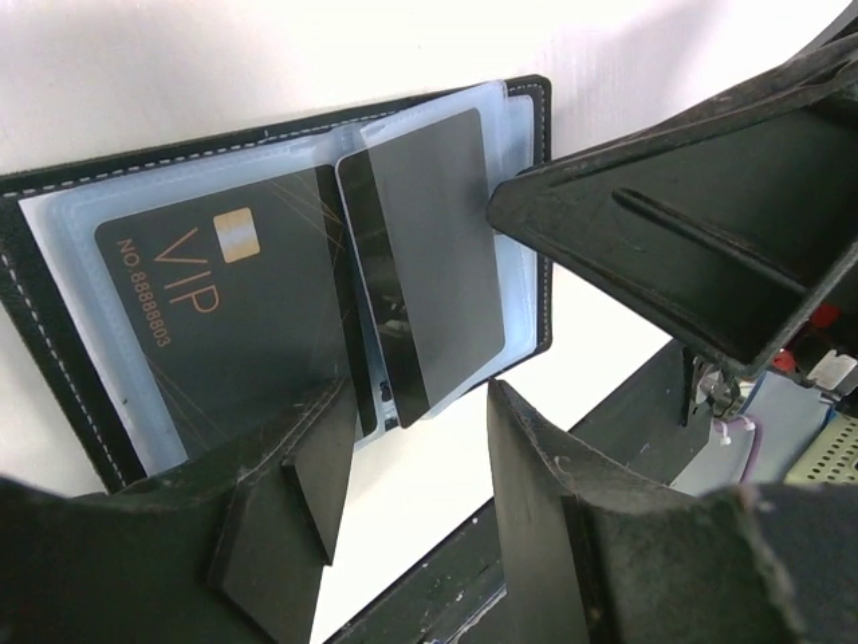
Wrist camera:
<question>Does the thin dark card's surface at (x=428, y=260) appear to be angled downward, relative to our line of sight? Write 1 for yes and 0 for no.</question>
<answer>1</answer>
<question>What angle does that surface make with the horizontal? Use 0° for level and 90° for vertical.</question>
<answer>6°.</answer>
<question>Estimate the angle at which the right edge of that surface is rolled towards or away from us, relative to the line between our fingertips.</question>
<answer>Away by 42°.</answer>
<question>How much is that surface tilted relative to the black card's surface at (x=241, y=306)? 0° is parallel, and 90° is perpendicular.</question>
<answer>5°.</answer>
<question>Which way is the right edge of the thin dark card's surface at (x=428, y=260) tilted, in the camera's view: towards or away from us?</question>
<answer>Away.</answer>
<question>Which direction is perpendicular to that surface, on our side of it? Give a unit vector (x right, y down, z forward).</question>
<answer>(0.66, 0.27, -0.71)</answer>
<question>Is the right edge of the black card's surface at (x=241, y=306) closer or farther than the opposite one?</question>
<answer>Farther.</answer>
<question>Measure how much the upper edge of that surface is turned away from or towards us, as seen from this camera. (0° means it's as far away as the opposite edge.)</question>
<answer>Towards by 20°.</answer>
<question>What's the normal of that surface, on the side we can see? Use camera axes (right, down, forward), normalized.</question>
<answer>(0.62, 0.35, -0.70)</answer>
